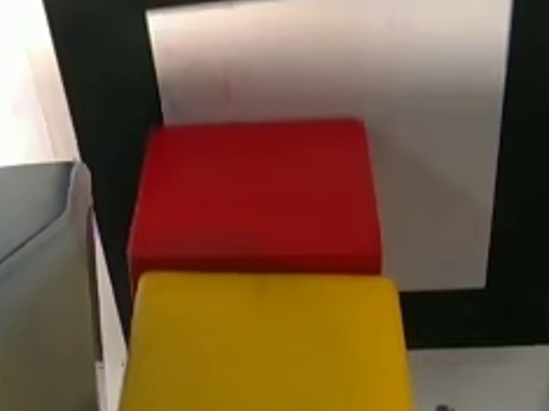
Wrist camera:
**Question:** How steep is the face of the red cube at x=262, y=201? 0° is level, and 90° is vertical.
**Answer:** 89°

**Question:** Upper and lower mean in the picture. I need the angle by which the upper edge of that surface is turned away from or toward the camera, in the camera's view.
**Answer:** 53° away

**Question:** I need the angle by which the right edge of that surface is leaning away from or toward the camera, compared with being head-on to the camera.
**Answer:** 2° toward

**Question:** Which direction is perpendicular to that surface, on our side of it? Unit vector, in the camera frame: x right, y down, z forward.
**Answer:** x=-0.01, y=-0.79, z=-0.61

